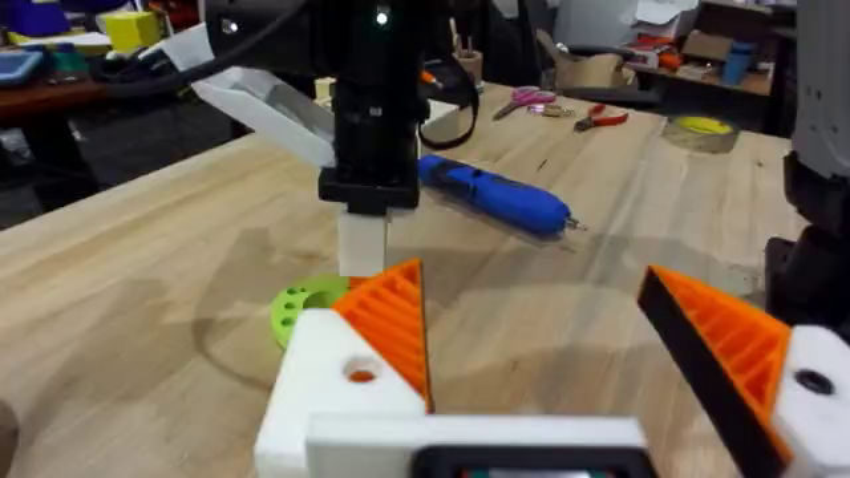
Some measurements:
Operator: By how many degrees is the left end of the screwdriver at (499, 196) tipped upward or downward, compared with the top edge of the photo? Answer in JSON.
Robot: {"direction": "up", "degrees": 22}
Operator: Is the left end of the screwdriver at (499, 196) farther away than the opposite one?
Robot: yes
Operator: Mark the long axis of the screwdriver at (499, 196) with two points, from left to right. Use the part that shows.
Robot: (418, 163) and (584, 230)
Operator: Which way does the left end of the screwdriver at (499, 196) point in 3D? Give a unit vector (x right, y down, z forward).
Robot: (-0.74, -0.38, 0.56)
